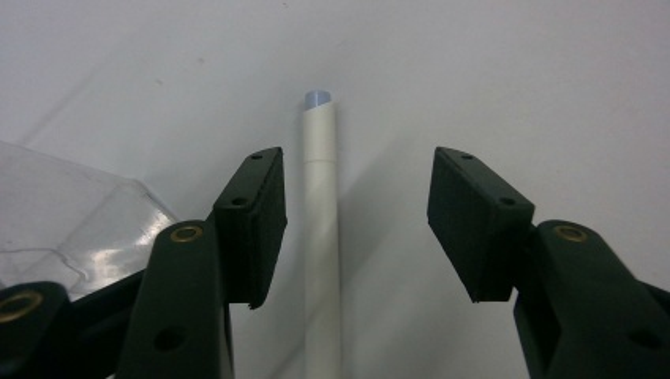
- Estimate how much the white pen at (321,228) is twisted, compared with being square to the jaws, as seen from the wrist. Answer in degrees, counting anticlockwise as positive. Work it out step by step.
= Ends: upper (318,90); lower (324,378)
Axis, lower to upper (right, down, forward): [-0.03, -0.99, 0.12]
Fingers: [0.00, -0.30, 0.95]
Result: 2
